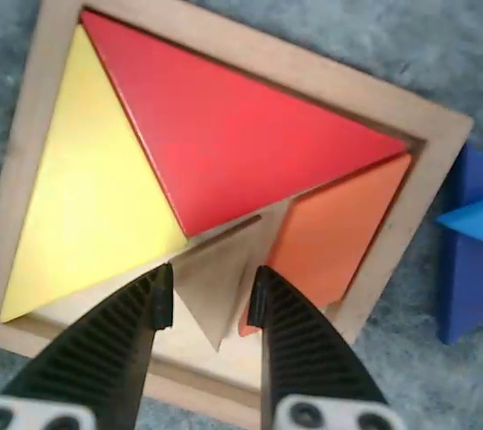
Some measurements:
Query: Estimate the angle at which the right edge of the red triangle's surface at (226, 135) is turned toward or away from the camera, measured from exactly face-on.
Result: 0°
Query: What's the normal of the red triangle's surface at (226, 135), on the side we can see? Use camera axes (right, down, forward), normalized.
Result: x=0.04, y=0.26, z=-0.96
